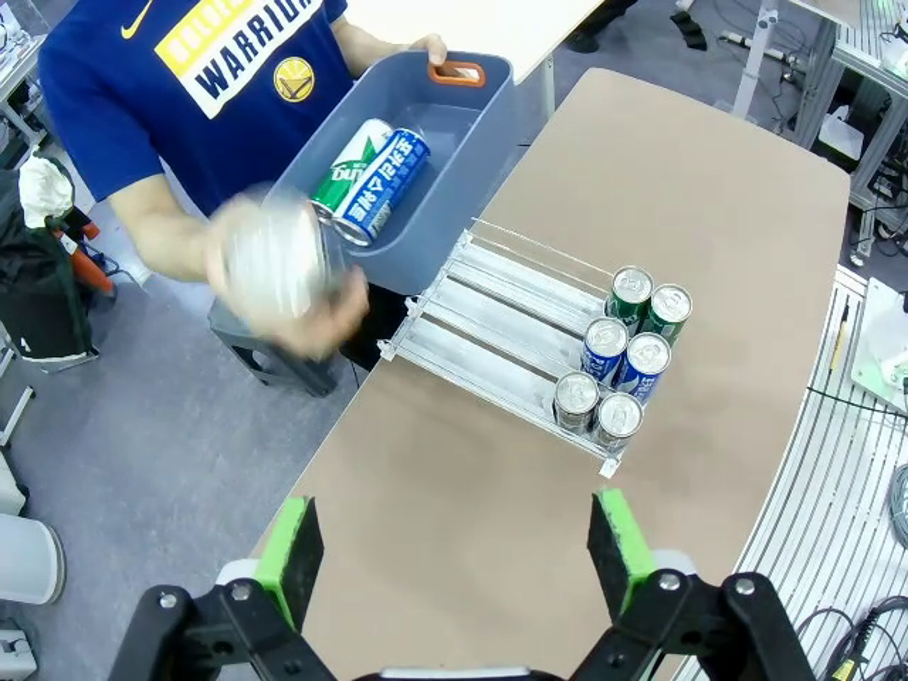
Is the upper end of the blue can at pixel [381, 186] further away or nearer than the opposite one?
Further away.
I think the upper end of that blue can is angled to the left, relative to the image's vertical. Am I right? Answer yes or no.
No.
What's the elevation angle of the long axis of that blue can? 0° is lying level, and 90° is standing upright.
5°.
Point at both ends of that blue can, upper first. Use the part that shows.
[419, 135] and [345, 237]
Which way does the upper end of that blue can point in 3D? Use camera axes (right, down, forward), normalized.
(0.51, -0.84, 0.18)
